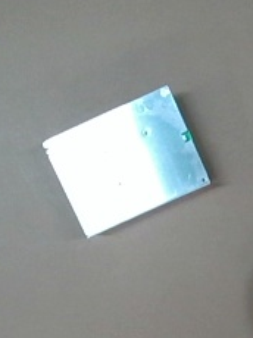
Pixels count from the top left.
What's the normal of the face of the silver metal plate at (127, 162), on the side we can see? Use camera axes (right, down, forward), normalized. x=-0.15, y=-0.01, z=-0.99
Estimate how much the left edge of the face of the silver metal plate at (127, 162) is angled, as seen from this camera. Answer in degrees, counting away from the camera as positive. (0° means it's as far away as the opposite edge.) 9
